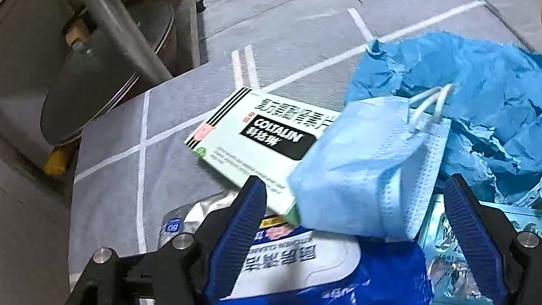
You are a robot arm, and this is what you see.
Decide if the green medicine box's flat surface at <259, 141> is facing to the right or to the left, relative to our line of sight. Left.
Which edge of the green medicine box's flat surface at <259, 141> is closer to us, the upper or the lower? Lower.
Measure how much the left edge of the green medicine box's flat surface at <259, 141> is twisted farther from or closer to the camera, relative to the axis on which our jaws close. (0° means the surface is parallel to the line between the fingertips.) Farther by 18°.
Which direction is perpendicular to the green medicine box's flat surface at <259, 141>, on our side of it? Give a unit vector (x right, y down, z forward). [-0.47, -0.60, -0.65]
